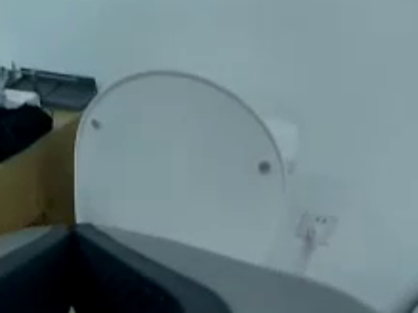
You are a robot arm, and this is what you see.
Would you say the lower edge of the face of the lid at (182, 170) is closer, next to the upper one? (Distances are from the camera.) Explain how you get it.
Normal (right, down, forward): [-0.21, 0.40, -0.89]
Result: No.
